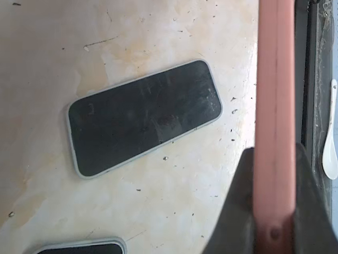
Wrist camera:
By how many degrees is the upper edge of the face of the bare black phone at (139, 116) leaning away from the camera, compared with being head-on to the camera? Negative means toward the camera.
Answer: 8
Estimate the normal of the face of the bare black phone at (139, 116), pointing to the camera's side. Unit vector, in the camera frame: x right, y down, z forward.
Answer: (0.12, -0.10, -0.99)
